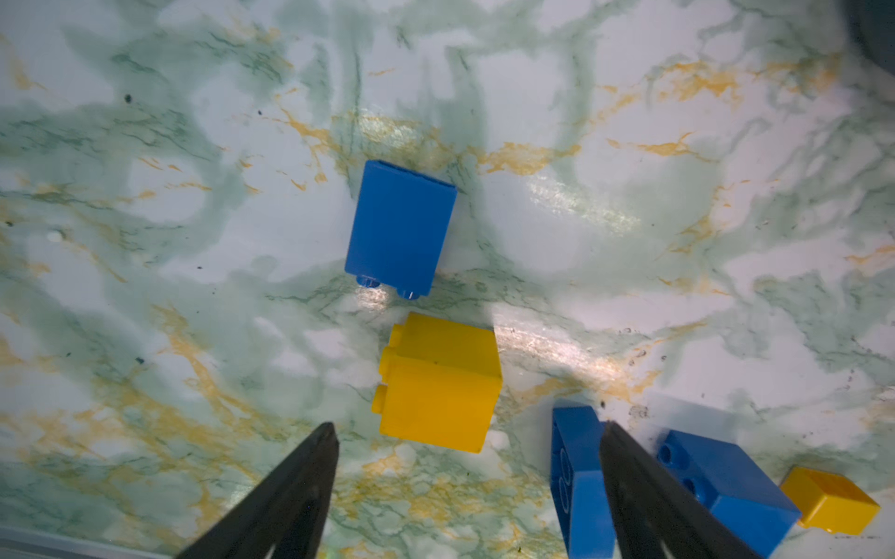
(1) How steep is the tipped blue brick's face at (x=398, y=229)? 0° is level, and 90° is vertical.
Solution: 0°.
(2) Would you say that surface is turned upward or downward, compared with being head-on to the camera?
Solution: Down.
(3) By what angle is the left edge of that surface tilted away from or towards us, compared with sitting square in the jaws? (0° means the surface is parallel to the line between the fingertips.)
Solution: 0°.
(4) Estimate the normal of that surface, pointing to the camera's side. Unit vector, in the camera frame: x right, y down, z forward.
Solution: [-0.04, 0.36, -0.93]
